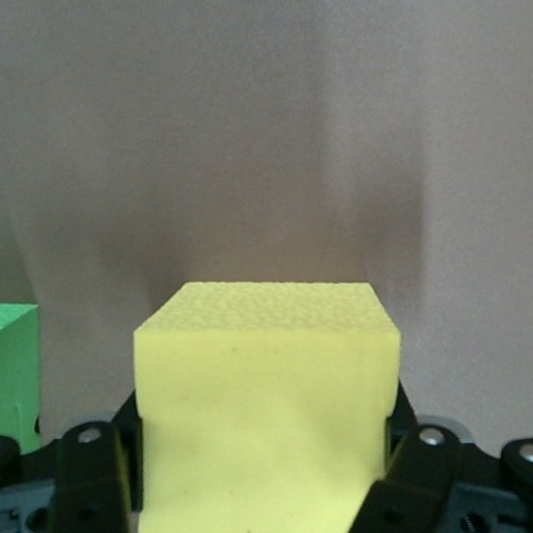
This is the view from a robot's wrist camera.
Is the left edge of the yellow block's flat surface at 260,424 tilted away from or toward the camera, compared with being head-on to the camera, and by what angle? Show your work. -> Normal (right, down, forward): [-0.05, 0.24, -0.97]
Result: away by 3 deg
